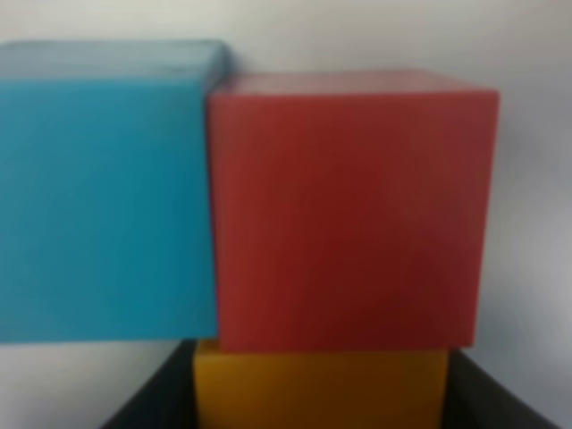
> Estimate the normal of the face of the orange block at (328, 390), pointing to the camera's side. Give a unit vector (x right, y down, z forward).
(0.05, 0.39, -0.92)
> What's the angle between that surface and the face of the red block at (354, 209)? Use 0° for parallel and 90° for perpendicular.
2 degrees.
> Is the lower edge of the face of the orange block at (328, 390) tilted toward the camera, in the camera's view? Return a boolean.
False
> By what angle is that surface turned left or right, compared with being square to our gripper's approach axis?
2 degrees right.
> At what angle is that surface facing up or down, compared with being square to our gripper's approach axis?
1 degree down.
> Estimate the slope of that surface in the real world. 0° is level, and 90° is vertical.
5 degrees.
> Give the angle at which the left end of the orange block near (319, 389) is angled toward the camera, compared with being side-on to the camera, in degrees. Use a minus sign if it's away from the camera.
6
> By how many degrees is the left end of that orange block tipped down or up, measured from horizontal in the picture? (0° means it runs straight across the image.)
1 degree down.
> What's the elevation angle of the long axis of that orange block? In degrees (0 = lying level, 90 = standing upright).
2 degrees.
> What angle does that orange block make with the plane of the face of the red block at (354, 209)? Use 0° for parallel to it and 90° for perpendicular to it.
0 degrees.
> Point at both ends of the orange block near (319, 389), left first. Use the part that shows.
(192, 391) and (450, 388)
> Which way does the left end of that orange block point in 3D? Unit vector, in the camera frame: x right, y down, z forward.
(-1.00, 0.00, -0.05)
